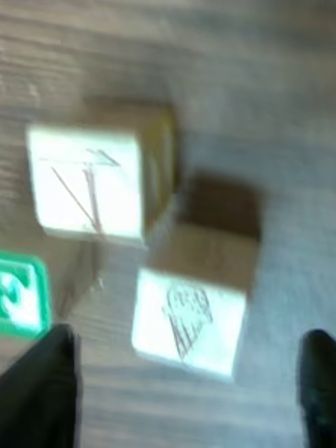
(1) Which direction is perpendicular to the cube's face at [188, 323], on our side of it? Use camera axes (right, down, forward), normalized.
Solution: [-0.28, 0.43, -0.86]
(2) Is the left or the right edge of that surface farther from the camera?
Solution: left
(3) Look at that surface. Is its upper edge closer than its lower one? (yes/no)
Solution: yes
